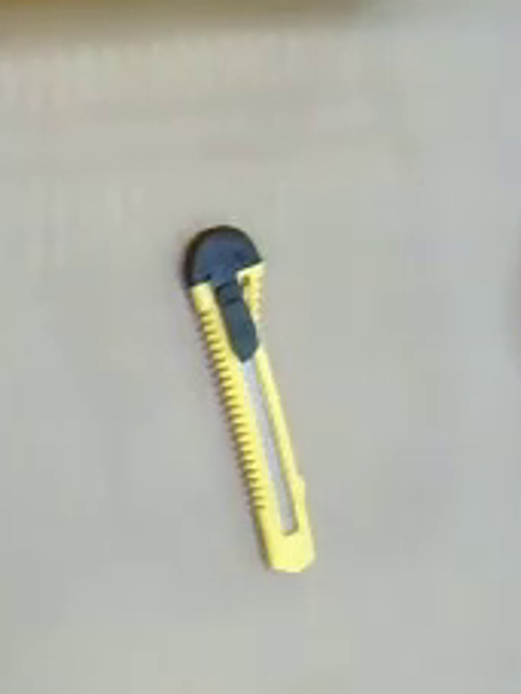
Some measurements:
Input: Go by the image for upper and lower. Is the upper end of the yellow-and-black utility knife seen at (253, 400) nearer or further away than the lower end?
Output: nearer
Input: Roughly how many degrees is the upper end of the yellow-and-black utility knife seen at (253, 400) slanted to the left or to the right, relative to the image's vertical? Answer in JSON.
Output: {"direction": "left", "degrees": 14}
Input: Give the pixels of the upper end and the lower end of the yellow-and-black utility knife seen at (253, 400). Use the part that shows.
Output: (203, 231) and (291, 573)
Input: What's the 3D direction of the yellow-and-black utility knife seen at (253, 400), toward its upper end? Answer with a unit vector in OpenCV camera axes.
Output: x=-0.26, y=-0.95, z=-0.18
